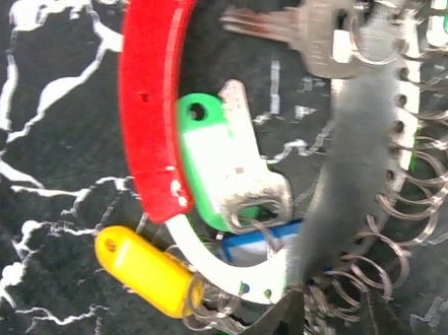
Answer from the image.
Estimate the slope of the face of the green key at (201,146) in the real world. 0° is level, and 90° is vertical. 32°
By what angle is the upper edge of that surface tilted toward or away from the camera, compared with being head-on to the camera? Away by 8°
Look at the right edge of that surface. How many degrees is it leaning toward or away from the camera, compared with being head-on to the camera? 0°
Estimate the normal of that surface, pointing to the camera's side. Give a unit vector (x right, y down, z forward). (0.04, -0.10, -0.99)
